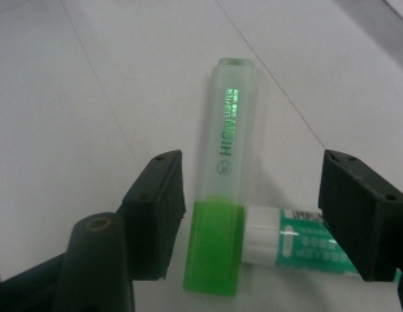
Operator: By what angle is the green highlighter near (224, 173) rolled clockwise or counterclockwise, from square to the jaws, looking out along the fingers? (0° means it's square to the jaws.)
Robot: 8 degrees clockwise
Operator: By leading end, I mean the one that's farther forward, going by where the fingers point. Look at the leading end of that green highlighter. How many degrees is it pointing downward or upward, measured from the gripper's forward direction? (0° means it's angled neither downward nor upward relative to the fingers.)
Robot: 54 degrees upward
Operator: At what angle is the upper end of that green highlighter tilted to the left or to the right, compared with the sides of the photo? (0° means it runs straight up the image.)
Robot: 7 degrees to the right
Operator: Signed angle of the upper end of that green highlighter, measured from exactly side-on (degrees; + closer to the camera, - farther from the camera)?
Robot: -17
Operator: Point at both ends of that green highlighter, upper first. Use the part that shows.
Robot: (238, 59) and (209, 293)
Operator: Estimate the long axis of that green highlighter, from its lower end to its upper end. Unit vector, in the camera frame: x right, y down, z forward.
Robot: x=0.14, y=-0.94, z=0.30
